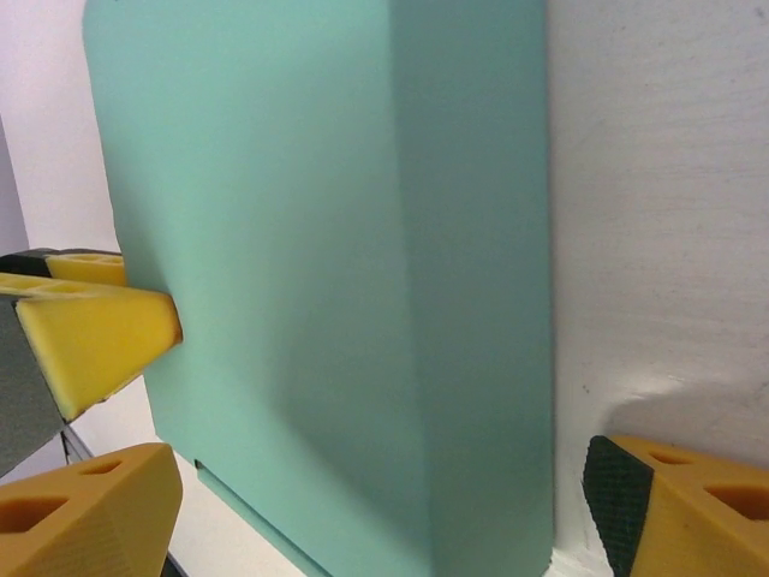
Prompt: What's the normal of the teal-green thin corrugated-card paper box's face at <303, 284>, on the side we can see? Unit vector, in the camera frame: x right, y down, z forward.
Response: [-0.67, 0.19, -0.71]

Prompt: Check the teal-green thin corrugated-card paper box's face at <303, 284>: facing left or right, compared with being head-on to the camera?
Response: Left.

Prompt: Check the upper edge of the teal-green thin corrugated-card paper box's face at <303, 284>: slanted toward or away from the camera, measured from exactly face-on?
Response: Toward.

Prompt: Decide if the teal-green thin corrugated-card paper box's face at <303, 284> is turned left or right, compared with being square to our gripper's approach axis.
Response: Left.

